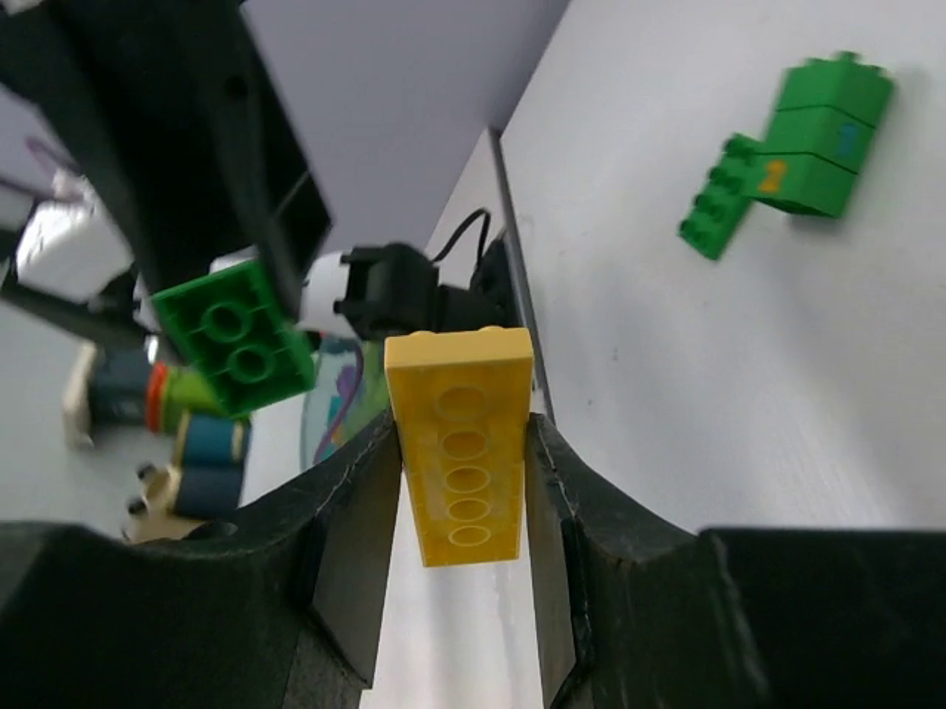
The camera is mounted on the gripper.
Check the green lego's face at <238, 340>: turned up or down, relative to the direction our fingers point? up
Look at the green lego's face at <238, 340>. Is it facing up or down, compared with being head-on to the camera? down
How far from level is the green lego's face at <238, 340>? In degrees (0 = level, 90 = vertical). 87 degrees
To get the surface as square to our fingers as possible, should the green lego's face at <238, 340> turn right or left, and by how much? turn it left by 15 degrees
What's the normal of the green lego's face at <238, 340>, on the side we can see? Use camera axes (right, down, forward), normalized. x=0.20, y=0.39, z=-0.90
